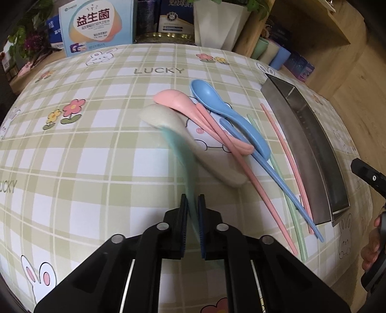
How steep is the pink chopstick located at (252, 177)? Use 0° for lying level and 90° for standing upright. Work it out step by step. Ends: upper (197, 103); lower (296, 255)
Axis, lower to upper (right, down, forward): x=-0.53, y=-0.81, z=0.25
Up: x=0.19, y=-0.49, z=-0.85
Result: 4°
